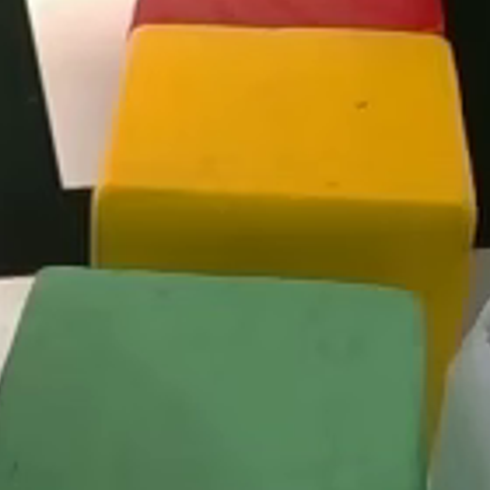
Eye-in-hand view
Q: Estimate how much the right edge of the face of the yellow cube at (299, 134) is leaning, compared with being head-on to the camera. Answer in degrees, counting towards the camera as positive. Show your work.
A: Normal (right, down, forward): x=0.02, y=-0.80, z=-0.60
Result: -4
